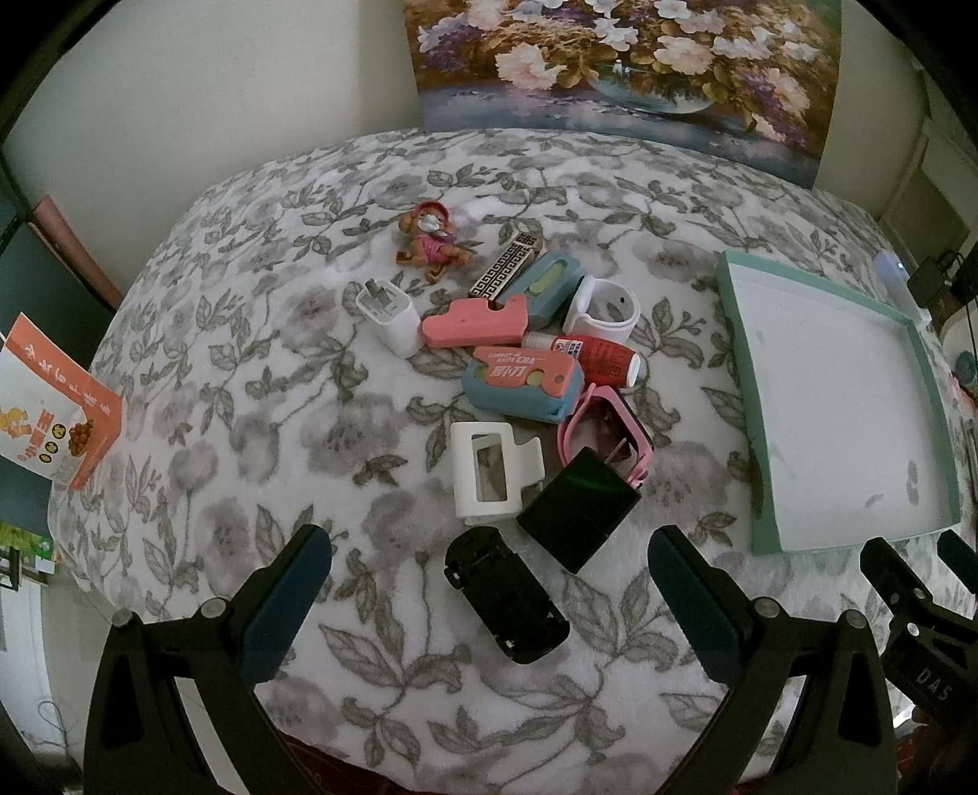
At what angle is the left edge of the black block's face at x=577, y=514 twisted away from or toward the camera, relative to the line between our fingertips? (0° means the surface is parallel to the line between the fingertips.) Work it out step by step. Normal (right, down, forward): [-0.19, -0.29, -0.94]
Line between the fingertips: [1.00, 0.01, 0.02]
Result: 12° away
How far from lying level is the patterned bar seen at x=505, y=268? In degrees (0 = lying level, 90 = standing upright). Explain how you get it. Ends: lower x=476, y=302; upper x=534, y=235
Axis, upper to lower (right, down, forward): [-0.53, 0.78, -0.35]
Up: [-0.08, -0.44, -0.90]
Result: 1°
